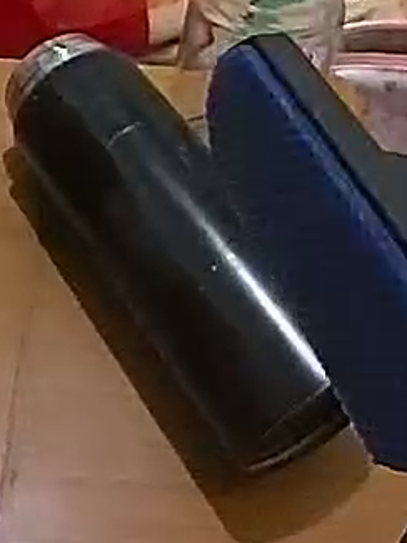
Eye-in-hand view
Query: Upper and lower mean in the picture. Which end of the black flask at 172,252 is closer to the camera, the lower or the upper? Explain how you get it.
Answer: Ends: lower 294,459; upper 43,43
Axis, upper to lower (right, down, forward): x=0.48, y=0.75, z=-0.46
Result: lower
